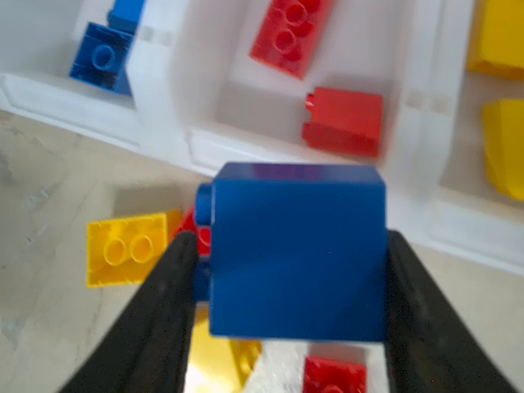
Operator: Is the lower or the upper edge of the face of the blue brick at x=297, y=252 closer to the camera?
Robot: The upper edge
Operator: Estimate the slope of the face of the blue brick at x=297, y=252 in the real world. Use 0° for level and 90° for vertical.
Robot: 16 degrees
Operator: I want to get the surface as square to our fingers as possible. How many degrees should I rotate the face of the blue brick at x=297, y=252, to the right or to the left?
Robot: Turn it to the right by 3 degrees
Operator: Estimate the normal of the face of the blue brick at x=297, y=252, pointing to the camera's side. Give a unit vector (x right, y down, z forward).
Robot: (-0.09, 0.34, -0.94)
